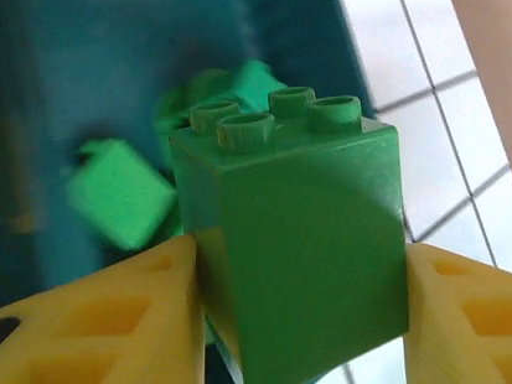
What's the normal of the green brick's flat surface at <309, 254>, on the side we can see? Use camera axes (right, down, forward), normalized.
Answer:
(0.32, 0.23, -0.92)
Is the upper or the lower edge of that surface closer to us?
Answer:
upper
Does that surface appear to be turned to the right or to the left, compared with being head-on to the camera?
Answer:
right
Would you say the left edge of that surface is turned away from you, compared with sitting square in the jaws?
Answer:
no
